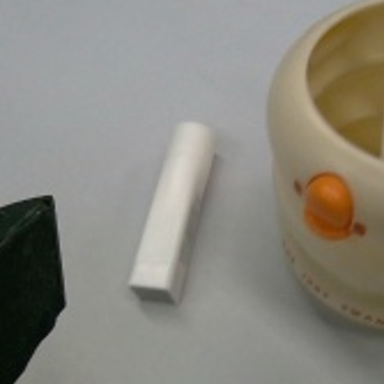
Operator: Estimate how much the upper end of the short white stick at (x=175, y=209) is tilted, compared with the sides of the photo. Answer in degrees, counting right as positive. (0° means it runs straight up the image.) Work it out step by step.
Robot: Ends: upper (x=199, y=122); lower (x=151, y=298)
Result: 15
